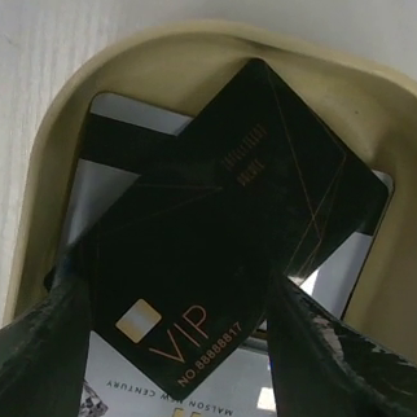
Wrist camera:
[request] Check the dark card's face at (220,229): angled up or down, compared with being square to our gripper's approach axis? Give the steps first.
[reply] Normal (right, down, forward): [0.08, 0.20, -0.98]
Fingers: [-0.04, -0.76, 0.65]
Result: Up.
